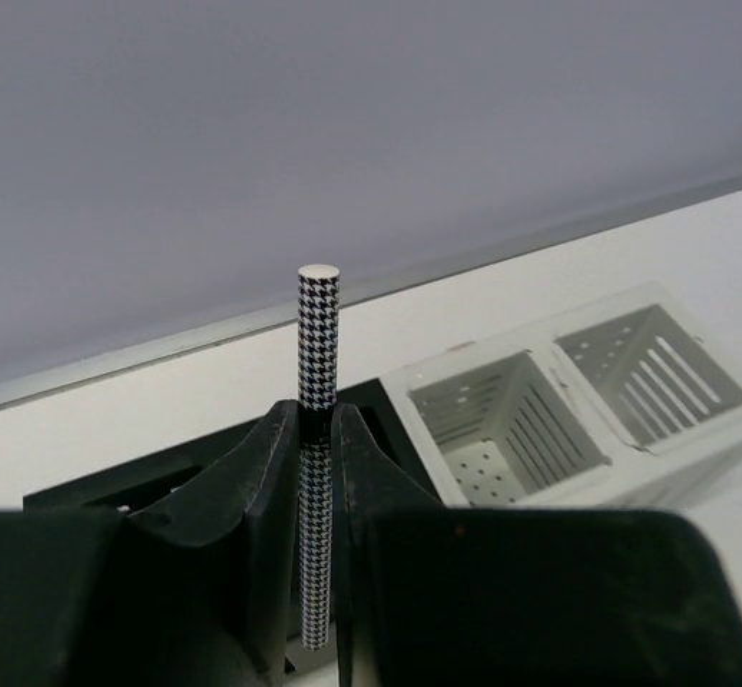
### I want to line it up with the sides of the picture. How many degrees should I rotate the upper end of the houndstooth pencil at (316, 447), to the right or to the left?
Turn it left by 1°

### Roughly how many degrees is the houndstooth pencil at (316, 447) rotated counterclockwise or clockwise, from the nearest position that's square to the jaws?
CW by 2°

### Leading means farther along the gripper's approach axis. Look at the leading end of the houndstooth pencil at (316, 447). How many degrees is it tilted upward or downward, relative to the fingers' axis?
Up by 65°

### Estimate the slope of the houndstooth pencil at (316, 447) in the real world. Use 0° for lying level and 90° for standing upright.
62°

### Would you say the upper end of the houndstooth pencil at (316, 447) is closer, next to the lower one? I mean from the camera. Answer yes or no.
Yes

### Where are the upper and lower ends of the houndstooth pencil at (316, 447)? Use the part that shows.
(319, 265) and (314, 649)

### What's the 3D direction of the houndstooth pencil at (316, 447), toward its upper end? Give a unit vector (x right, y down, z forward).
x=0.05, y=-0.91, z=-0.41

